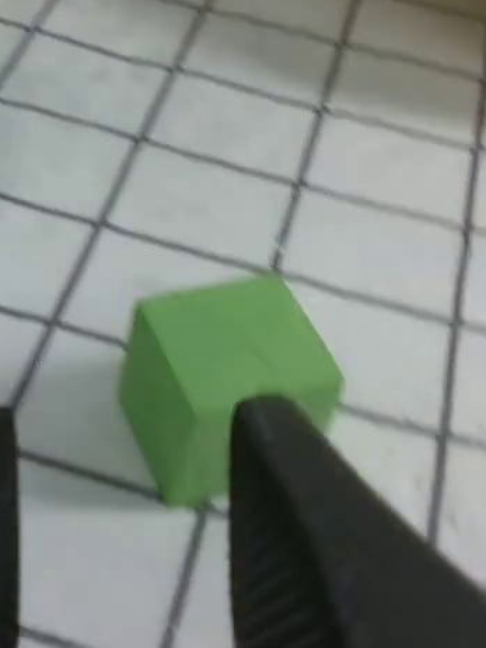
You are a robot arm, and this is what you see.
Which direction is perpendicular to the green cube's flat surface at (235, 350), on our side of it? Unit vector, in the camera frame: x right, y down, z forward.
x=0.18, y=-0.67, z=-0.72
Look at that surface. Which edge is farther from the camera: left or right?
The right edge
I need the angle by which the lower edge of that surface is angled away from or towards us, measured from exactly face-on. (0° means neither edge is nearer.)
Towards us by 42°
